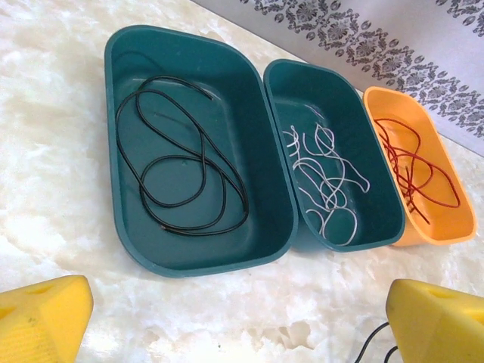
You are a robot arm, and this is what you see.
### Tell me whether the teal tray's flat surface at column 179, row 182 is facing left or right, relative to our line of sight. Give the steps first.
Normal (right, down, forward): [0.45, -0.38, -0.81]
Result: right

